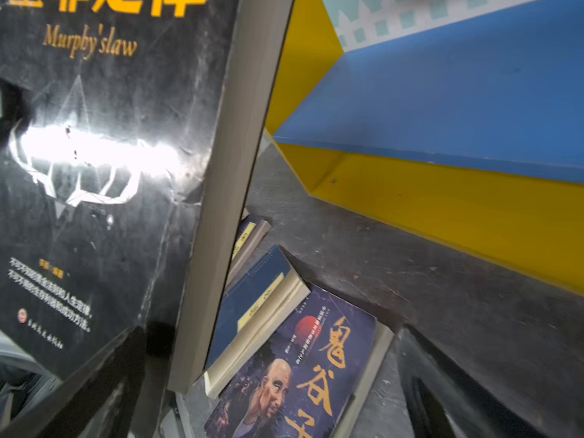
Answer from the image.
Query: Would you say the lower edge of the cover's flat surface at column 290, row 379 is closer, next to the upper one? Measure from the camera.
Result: Yes.
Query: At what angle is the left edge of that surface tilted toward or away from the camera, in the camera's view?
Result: Away by 36 deg.
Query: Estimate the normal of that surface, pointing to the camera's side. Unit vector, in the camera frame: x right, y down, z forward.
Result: x=-0.57, y=-0.60, z=-0.56
